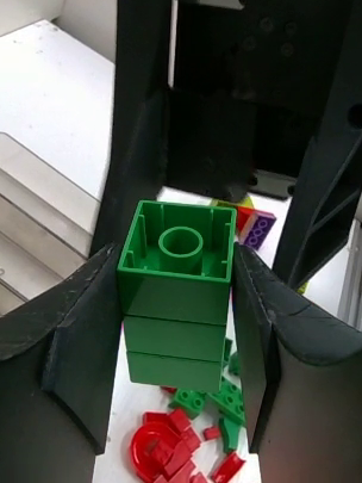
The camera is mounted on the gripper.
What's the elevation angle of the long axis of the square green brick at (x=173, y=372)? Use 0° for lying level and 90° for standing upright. 18°
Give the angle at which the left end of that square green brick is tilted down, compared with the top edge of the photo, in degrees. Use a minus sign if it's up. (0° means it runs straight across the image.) -7
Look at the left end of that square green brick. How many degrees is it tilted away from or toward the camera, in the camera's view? 0°
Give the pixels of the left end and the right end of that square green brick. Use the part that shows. (x=125, y=367) and (x=220, y=378)
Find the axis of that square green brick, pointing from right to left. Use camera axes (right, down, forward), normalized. (-0.99, -0.12, 0.01)
